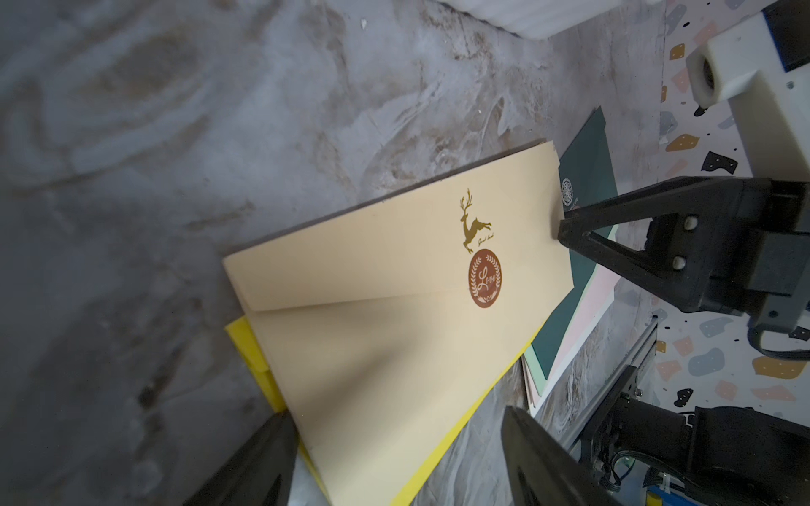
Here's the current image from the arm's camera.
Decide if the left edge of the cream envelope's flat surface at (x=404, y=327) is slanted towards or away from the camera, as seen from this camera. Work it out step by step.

Normal (right, down, forward): x=0.63, y=0.03, z=-0.78
Result: Towards

